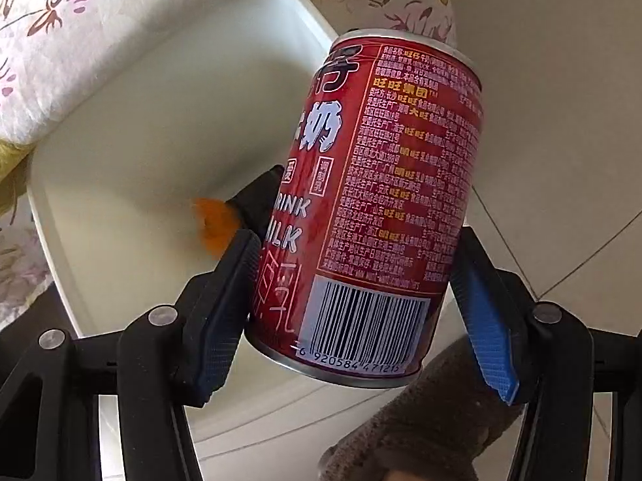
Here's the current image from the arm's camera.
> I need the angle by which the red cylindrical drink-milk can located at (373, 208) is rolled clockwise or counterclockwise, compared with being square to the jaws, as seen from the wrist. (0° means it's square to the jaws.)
Clockwise by 14 degrees.
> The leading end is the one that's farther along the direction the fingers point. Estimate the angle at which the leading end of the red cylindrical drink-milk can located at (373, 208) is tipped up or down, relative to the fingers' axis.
Up by 61 degrees.
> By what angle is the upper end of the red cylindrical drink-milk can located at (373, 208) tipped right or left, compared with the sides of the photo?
Right by 13 degrees.
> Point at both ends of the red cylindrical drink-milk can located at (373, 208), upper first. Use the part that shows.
(410, 32) and (331, 383)
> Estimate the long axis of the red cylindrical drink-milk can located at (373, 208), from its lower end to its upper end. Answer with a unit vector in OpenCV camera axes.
(0.23, -0.97, -0.03)
